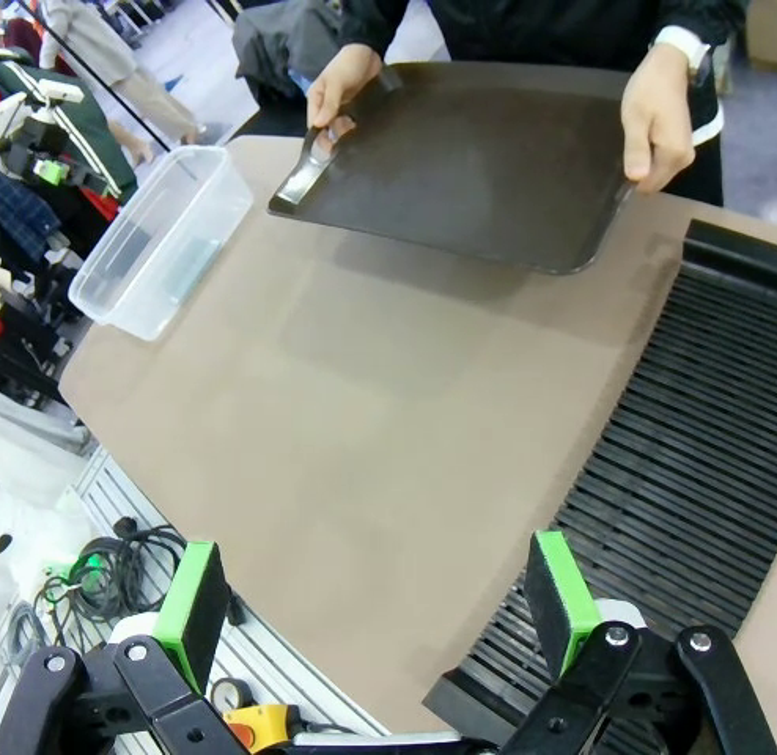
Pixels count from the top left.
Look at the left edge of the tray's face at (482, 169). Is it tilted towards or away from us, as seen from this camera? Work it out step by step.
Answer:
Normal (right, down, forward): (-0.49, -0.40, -0.77)
Result: Away from us
